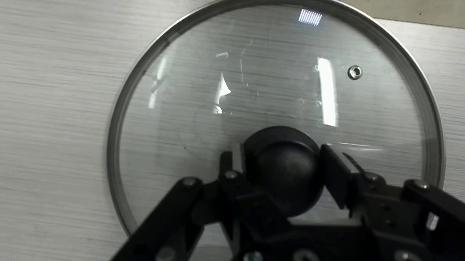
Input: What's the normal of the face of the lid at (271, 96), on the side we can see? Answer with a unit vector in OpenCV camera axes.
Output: (-0.01, 0.09, -1.00)
